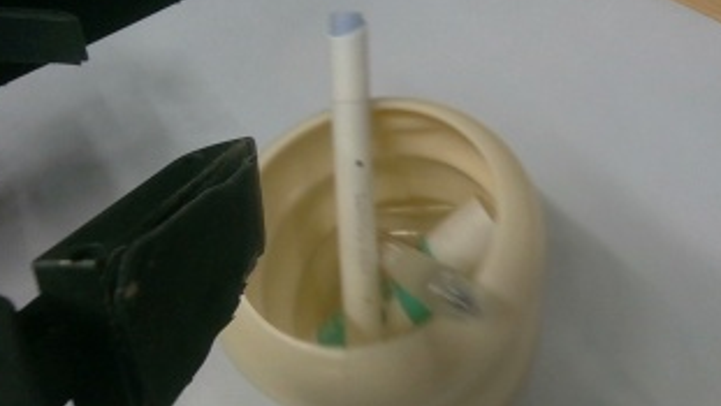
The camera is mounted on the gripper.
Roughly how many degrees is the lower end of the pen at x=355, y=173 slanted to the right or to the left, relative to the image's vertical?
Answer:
3 degrees to the right
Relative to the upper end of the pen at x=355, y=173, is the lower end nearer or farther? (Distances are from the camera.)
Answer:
farther
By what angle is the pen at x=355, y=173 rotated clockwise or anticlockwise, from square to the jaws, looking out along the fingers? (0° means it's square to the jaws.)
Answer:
1 degree anticlockwise
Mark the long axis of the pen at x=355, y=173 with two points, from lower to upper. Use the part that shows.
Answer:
x=363, y=341 and x=348, y=12
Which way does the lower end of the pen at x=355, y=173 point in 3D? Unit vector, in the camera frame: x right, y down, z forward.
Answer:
x=0.05, y=0.96, z=0.28
